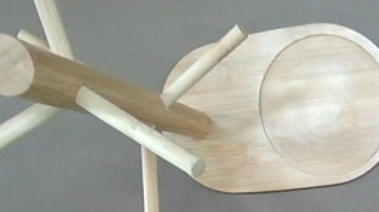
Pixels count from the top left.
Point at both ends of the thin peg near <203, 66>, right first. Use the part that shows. <244, 29> and <162, 102>
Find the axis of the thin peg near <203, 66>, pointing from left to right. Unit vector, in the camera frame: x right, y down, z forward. [0.72, -0.61, -0.33]
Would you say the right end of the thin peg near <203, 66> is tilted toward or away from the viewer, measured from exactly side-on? Toward
